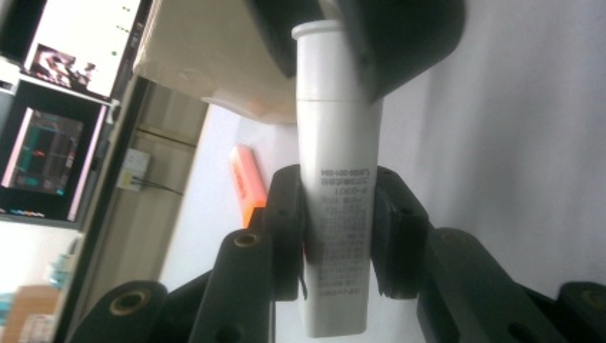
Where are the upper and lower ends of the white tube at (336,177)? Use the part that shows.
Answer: (331,20) and (340,337)
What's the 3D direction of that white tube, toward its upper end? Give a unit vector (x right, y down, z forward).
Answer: [-0.05, -0.97, -0.23]
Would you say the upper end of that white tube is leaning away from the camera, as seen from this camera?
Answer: Nope.
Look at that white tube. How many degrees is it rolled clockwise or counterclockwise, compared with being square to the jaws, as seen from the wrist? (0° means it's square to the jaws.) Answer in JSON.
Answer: {"direction": "counterclockwise", "degrees": 3}
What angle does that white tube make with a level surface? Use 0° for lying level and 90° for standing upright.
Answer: 25°.
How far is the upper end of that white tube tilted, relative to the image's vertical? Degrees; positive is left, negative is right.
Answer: 2
